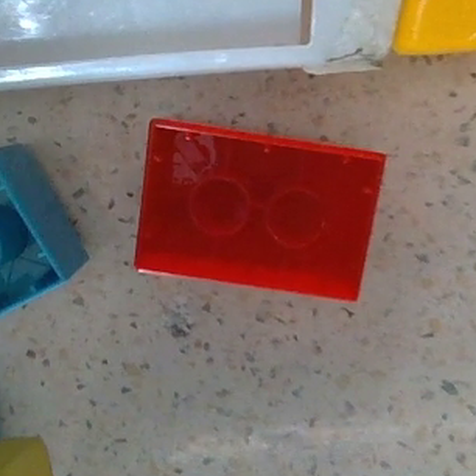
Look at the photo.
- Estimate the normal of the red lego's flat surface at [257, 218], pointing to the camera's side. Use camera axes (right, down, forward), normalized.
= (-0.04, 0.20, -0.98)
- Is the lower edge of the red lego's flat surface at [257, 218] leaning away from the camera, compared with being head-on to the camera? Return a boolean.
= true
